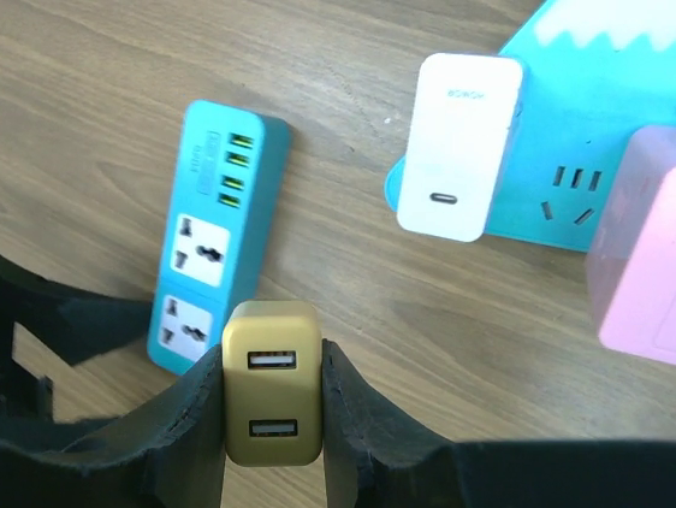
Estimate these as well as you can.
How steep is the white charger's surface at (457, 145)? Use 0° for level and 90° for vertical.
12°.
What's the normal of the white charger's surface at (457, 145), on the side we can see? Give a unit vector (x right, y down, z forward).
x=-0.35, y=0.33, z=-0.87
